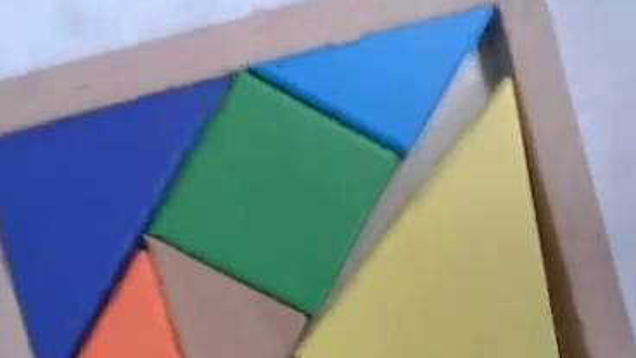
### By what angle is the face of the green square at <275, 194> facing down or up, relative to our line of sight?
up by 13 deg

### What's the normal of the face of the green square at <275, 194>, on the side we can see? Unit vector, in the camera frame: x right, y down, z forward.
(0.13, -0.25, -0.96)

